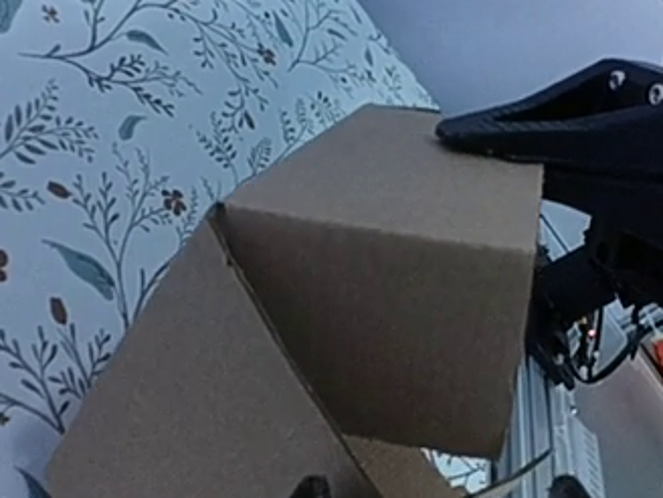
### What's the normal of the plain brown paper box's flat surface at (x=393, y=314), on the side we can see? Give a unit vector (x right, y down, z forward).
(-0.33, 0.24, -0.91)

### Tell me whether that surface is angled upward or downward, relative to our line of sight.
down

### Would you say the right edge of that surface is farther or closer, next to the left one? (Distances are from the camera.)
closer

